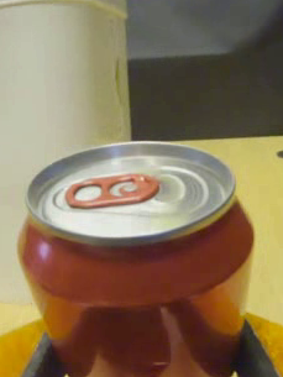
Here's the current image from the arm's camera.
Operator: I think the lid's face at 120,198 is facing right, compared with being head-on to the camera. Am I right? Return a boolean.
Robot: false
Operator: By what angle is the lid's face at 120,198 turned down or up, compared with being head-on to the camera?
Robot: 52 deg up
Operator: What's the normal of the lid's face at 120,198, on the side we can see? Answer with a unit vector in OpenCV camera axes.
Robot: x=-0.09, y=-0.80, z=-0.60
